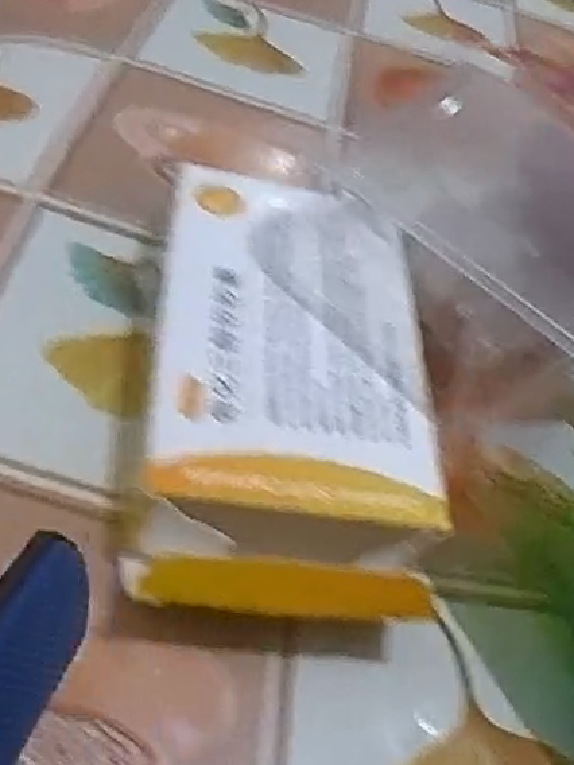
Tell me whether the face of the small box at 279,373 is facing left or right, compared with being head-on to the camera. Right.
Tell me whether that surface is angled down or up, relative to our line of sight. Up.
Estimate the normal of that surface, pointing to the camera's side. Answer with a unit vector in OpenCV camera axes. [0.25, -0.62, -0.74]
